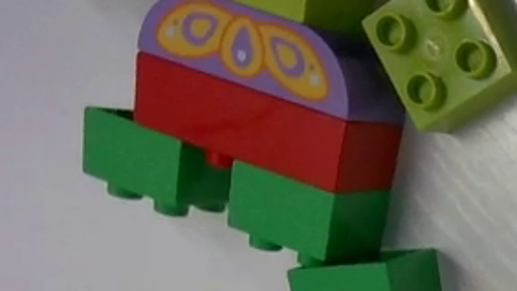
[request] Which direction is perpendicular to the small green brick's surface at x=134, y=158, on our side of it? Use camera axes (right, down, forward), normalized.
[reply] [-0.58, 0.05, -0.81]
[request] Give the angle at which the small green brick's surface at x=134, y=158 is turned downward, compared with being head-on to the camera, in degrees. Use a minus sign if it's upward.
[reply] 7
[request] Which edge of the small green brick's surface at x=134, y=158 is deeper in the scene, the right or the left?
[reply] left
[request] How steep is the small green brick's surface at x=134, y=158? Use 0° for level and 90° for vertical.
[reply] 2°
